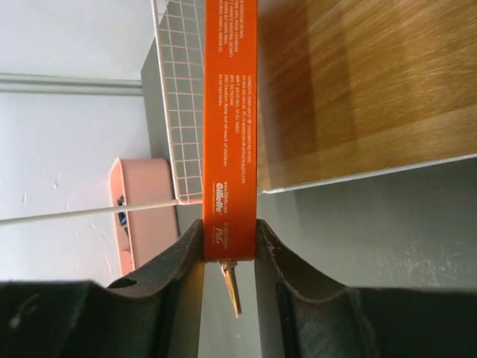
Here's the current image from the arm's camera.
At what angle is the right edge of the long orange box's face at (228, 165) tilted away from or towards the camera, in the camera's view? 2° away
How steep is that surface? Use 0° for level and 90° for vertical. 66°
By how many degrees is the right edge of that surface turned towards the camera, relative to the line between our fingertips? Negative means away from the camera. -3
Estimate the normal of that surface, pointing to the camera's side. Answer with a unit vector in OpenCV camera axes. (0.07, 0.00, -1.00)
